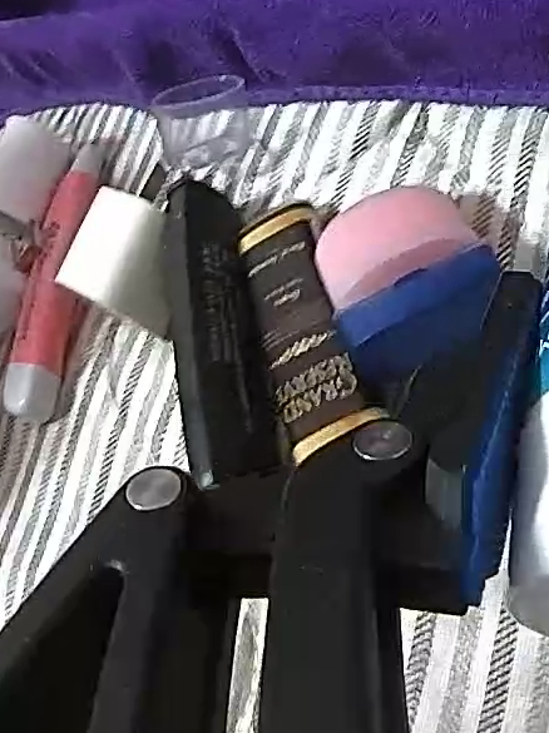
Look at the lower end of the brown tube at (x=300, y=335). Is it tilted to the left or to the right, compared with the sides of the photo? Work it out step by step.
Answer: Ends: lower (x=335, y=459); upper (x=272, y=208)
Result: To the right
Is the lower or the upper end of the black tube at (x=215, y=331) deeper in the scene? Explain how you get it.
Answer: Ends: lower (x=241, y=482); upper (x=201, y=179)
Axis, upper to lower (right, down, forward): (0.15, 0.88, -0.45)
Result: The upper end
